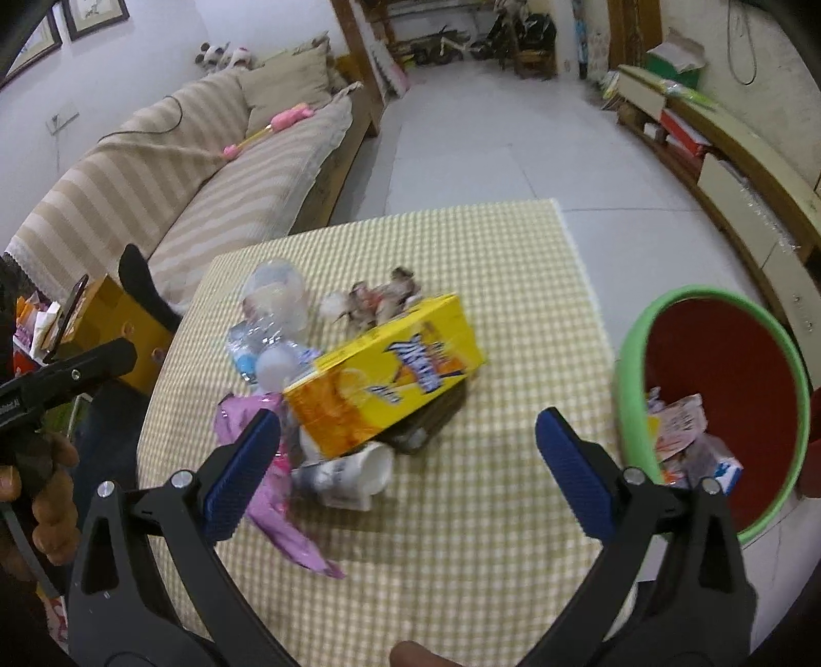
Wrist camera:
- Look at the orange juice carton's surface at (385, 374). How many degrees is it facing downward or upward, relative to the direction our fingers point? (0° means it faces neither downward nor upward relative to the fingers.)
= 11° up
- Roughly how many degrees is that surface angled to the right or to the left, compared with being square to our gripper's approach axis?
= 15° right
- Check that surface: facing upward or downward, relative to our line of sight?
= down
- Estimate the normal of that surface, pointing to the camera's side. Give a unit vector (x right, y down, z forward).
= (0.27, 0.09, -0.96)
